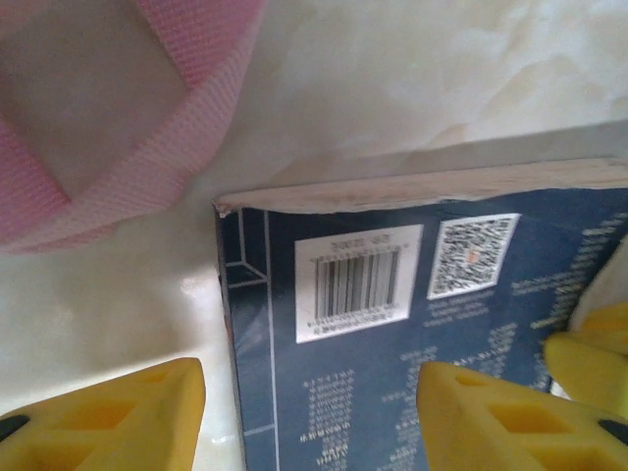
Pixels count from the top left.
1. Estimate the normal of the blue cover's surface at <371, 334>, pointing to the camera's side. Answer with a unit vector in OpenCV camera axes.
(0.32, 0.37, -0.88)
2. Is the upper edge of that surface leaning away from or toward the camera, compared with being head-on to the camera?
Toward
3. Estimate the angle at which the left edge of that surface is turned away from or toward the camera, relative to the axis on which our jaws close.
18 degrees toward
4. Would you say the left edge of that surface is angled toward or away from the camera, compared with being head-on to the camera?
Toward
